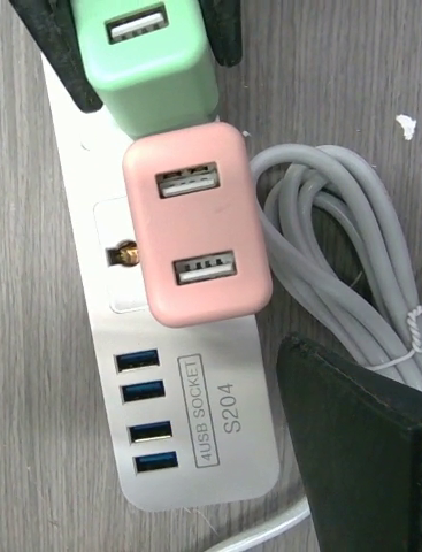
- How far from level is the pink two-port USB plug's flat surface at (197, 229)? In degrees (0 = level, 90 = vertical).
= 6°
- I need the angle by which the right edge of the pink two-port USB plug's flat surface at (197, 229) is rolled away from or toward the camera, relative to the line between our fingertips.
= 8° toward
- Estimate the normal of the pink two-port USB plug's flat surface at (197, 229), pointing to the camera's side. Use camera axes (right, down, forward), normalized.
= [0.01, 0.03, -1.00]
